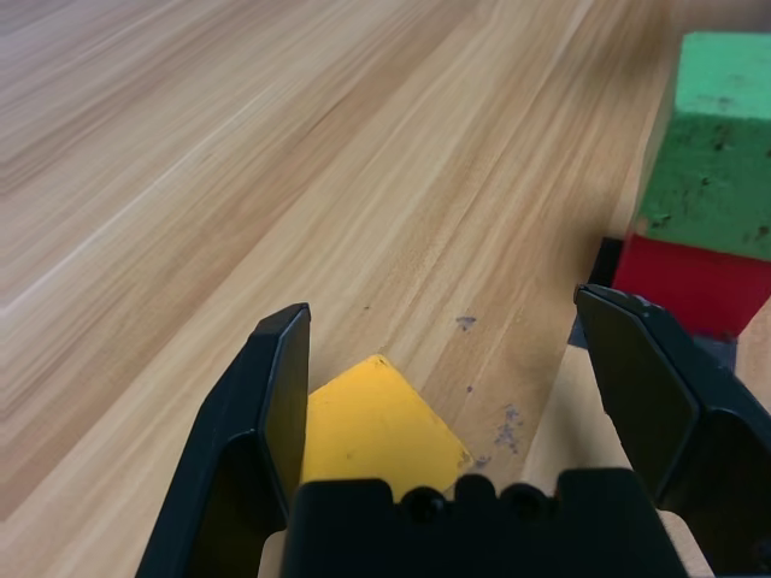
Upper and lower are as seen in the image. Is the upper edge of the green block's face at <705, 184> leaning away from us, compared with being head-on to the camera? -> No.
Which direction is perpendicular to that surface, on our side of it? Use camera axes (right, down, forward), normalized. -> (-0.45, 0.70, -0.56)
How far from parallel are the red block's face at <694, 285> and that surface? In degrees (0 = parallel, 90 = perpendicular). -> 2°.
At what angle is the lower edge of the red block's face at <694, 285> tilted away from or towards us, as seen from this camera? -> Away by 46°.
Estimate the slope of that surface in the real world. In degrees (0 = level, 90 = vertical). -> 88°.
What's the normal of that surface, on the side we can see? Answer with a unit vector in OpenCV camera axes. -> (-0.44, 0.72, -0.54)
